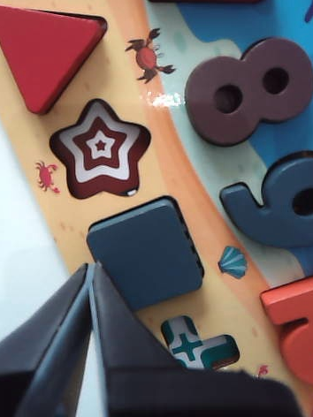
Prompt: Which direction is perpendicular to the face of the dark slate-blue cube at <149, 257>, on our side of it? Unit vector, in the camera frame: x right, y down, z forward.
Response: (0.03, 0.20, -0.98)

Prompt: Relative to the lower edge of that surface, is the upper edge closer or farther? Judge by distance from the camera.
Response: Closer.

